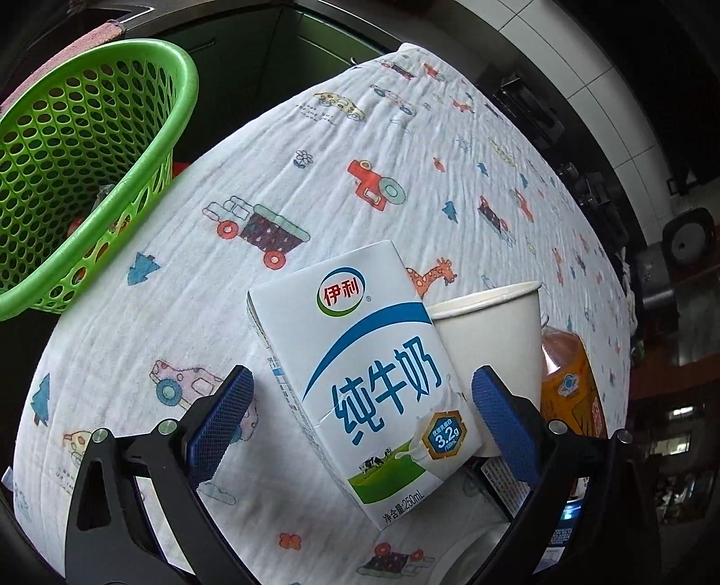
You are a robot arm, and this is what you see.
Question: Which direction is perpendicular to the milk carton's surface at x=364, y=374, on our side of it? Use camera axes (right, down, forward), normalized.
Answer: x=0.41, y=-0.26, z=-0.87

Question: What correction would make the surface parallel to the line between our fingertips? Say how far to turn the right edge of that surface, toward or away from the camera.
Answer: Turn it 24° toward the camera.

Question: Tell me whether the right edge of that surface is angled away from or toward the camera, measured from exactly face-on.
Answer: Away.

